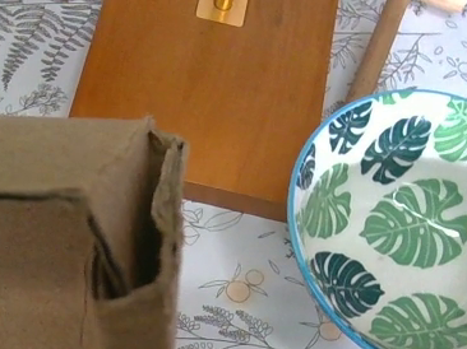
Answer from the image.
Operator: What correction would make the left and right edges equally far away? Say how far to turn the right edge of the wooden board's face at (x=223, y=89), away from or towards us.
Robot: turn it 14° towards us
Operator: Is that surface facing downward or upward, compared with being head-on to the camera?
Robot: up
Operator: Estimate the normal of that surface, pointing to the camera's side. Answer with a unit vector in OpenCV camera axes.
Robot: [0.23, -0.45, -0.86]
